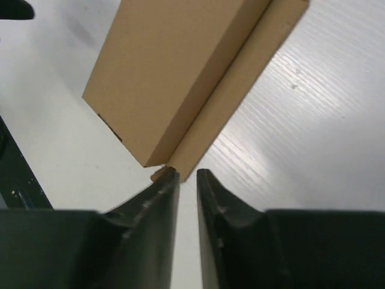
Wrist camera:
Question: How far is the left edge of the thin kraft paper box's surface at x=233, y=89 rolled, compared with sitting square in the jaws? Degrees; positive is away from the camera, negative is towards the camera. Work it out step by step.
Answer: Normal (right, down, forward): x=-0.49, y=0.10, z=-0.86
Line between the fingertips: x=1.00, y=0.01, z=0.00
Result: 30

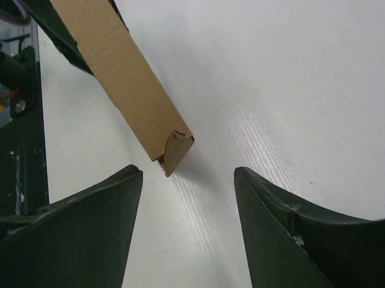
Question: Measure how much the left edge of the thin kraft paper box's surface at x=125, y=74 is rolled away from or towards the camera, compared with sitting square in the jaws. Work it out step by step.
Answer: Normal (right, down, forward): x=0.06, y=-0.02, z=-1.00
Line between the fingertips: x=1.00, y=0.01, z=0.01
Result: towards the camera by 3°

